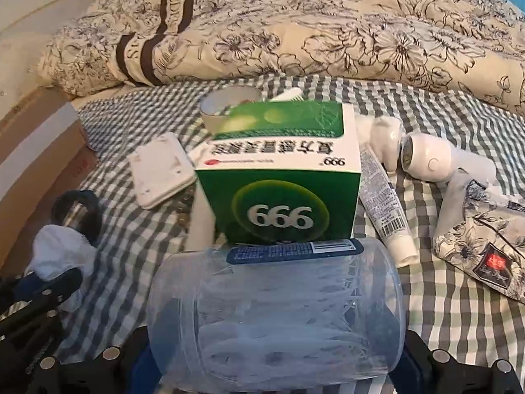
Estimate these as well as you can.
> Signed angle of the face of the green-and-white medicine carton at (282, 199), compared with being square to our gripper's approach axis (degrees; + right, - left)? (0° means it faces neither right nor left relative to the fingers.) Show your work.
Normal (right, down, forward): [-0.21, 0.70, -0.69]
Fingers: [0.06, -0.12, 0.99]
Result: -12
